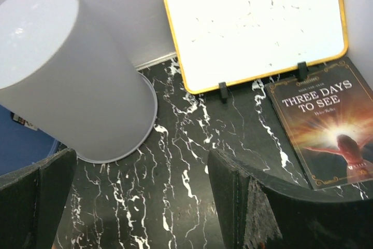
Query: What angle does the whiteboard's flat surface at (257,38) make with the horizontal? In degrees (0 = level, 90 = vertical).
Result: 34 degrees
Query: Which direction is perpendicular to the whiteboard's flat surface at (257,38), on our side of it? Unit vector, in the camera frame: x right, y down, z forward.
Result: (-0.04, 0.18, -0.98)
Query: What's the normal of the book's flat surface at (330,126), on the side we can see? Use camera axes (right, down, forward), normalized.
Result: (-0.22, -0.36, -0.91)
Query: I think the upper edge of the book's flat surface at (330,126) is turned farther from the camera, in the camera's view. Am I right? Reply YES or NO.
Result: YES
